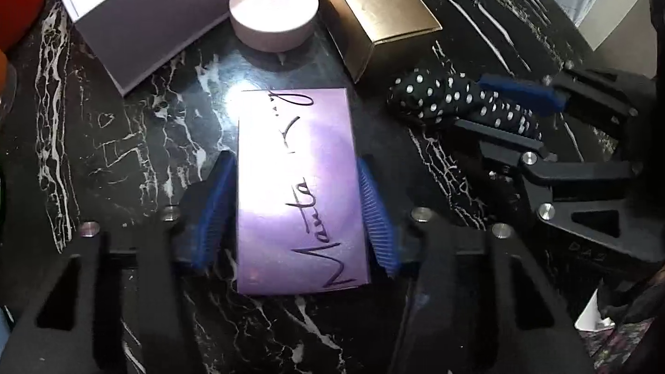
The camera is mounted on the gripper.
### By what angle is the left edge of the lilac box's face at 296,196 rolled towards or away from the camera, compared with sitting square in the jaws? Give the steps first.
Normal (right, down, forward): [0.17, -0.19, -0.97]
Line between the fingertips: [0.99, -0.02, 0.15]
Result: 2° towards the camera

